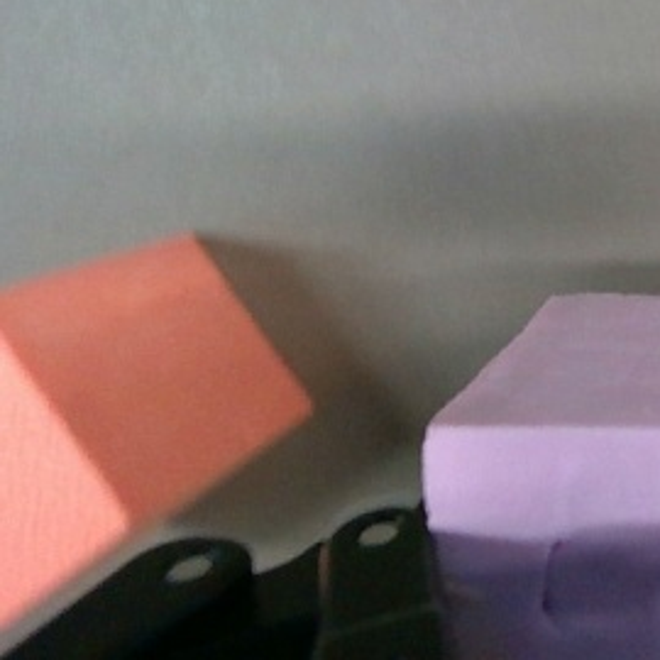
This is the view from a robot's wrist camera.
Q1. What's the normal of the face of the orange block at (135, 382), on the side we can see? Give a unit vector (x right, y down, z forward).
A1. x=0.65, y=-0.50, z=-0.58

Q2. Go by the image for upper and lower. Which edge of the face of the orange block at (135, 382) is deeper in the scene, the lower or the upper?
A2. Upper

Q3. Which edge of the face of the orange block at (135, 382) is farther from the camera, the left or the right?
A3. Right

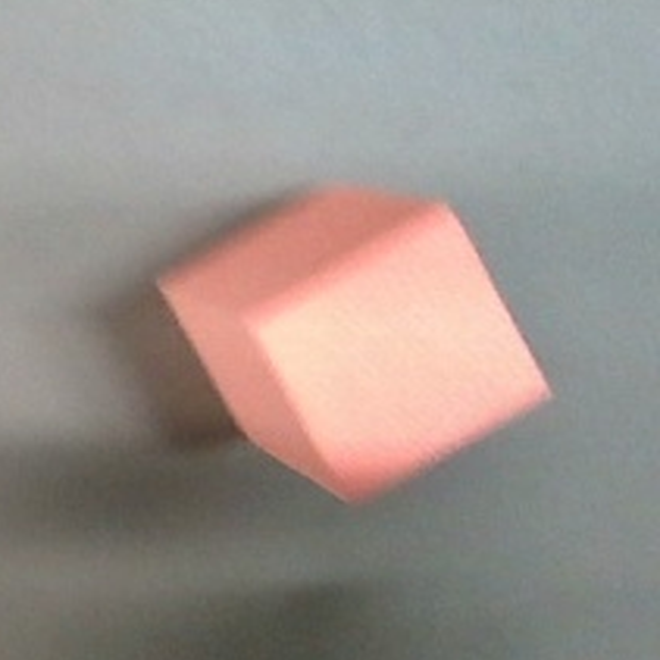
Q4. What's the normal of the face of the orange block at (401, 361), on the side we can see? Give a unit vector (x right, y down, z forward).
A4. x=0.46, y=0.20, z=-0.87

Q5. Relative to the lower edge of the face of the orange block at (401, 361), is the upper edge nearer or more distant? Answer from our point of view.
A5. Nearer

